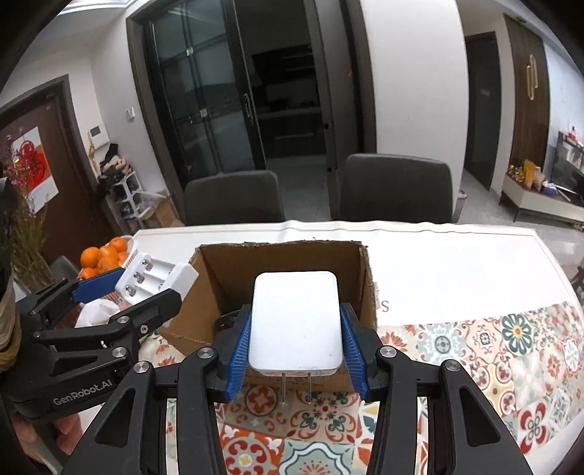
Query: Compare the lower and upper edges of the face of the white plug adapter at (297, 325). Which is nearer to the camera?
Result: Lower.
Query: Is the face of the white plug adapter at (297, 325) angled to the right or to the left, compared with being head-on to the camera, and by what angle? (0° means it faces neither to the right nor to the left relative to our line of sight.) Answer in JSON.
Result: {"direction": "left", "degrees": 5}
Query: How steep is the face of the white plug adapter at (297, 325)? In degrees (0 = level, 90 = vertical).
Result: 13°.
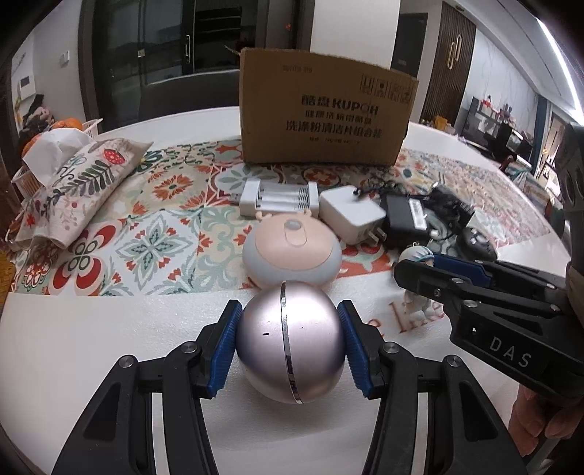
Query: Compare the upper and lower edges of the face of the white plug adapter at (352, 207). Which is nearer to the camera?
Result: Lower.
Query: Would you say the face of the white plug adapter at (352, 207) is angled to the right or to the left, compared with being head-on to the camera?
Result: Right.
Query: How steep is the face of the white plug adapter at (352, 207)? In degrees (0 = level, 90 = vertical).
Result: 0°.
